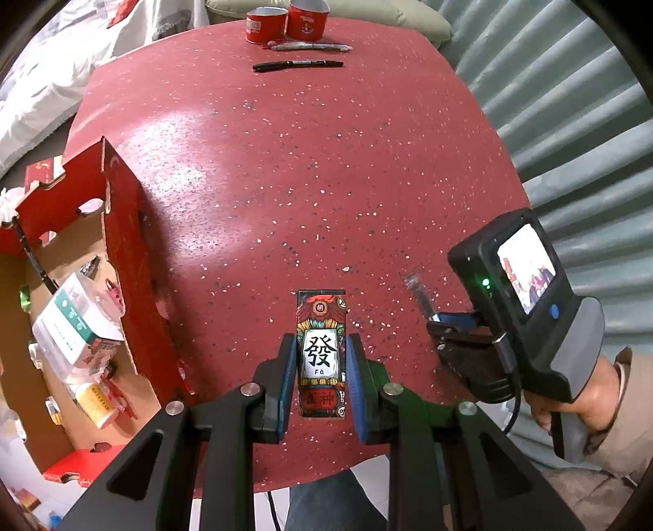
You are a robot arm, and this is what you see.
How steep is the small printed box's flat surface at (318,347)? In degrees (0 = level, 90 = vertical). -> 19 degrees
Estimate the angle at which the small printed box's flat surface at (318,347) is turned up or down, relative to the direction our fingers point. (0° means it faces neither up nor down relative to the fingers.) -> 34 degrees up
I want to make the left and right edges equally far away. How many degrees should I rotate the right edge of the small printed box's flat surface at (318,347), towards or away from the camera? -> turn it 4 degrees away from the camera
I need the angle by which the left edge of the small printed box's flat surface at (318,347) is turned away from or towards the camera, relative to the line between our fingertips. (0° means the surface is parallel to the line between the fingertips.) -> 5 degrees away from the camera
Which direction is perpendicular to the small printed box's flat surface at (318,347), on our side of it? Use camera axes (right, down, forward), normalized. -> x=-0.05, y=-0.37, z=-0.93
